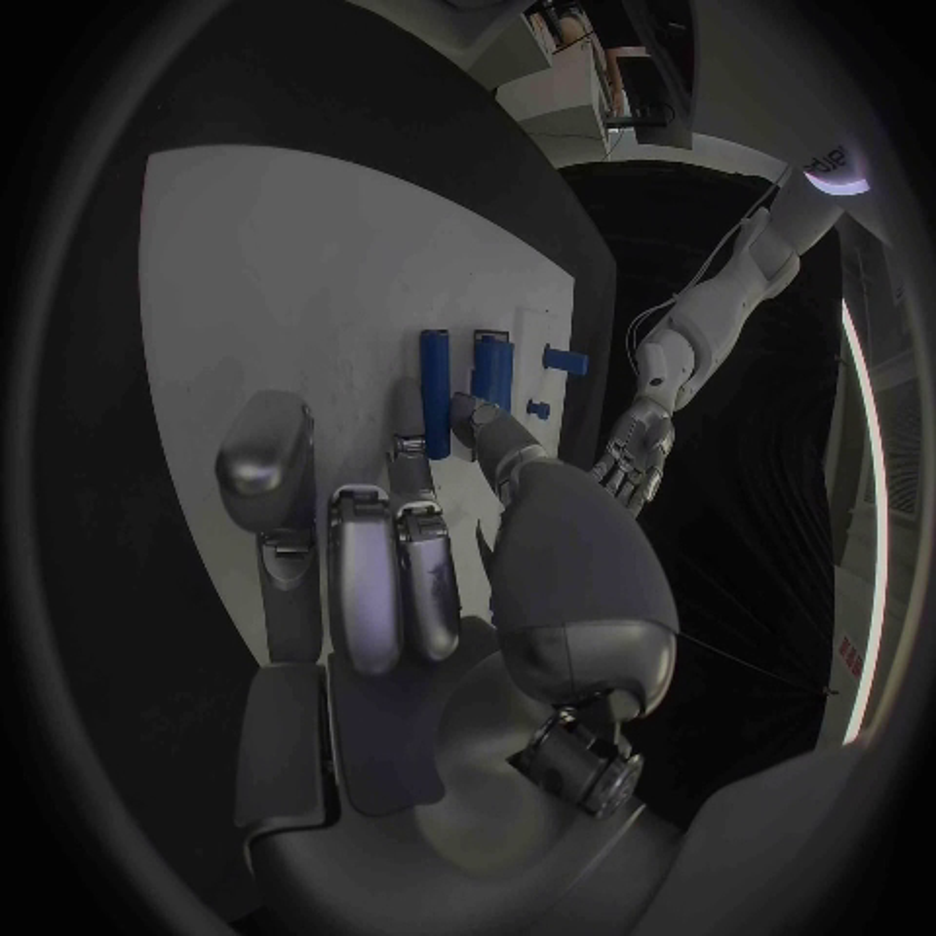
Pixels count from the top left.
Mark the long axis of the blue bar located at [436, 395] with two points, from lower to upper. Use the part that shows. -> [440, 459] and [433, 329]
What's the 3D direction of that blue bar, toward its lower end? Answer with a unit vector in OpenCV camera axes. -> x=0.02, y=0.91, z=0.41
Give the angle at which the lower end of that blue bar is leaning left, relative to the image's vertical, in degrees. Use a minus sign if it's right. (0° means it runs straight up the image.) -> -3
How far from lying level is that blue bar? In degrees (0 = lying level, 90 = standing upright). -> 1 degree
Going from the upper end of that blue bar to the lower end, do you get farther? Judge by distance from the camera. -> Yes
